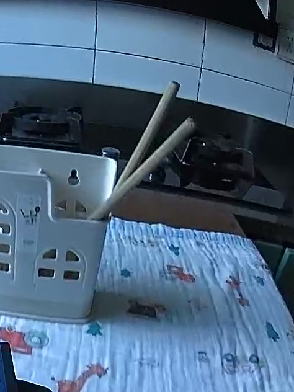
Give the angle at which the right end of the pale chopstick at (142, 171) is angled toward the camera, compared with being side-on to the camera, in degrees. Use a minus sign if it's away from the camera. 36
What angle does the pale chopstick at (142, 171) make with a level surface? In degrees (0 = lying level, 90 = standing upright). 54°
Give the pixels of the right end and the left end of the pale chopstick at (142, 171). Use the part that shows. (193, 121) and (91, 221)
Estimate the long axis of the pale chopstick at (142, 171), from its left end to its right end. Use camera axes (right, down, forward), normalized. (0.61, -0.52, -0.60)
